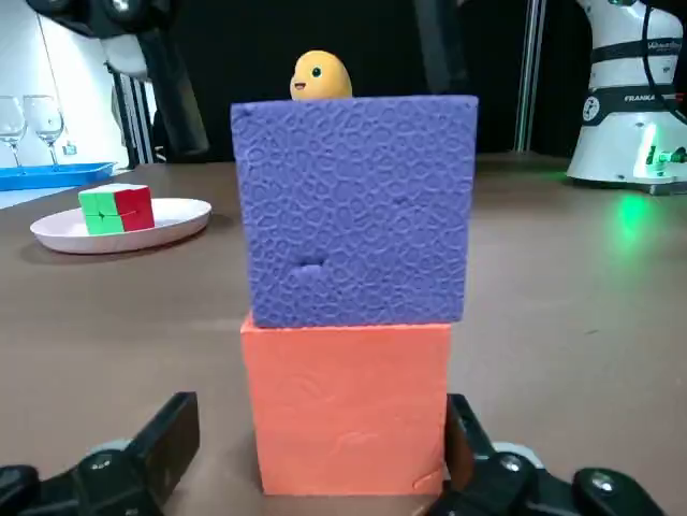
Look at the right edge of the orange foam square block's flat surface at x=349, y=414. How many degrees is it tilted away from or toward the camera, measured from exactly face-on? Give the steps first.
Normal (right, down, forward): x=0.01, y=0.34, z=-0.94
Result: away by 1°
